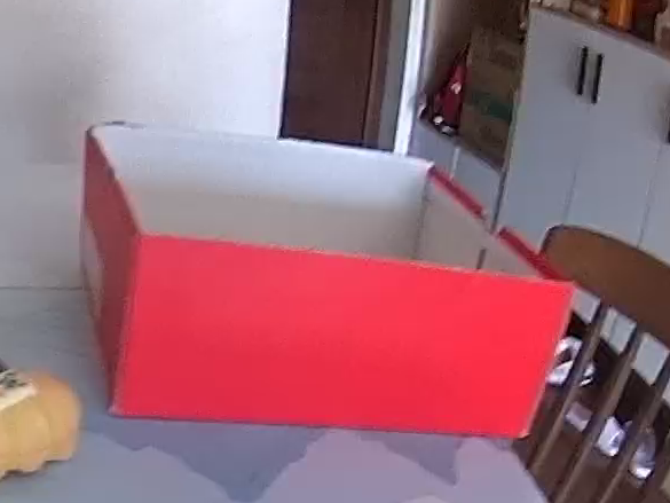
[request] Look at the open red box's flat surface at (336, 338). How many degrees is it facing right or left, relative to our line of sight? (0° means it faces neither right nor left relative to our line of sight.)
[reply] Right by 21 deg.
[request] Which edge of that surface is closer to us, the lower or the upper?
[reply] Upper.
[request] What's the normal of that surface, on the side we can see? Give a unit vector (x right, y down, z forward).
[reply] (0.32, 0.44, -0.84)
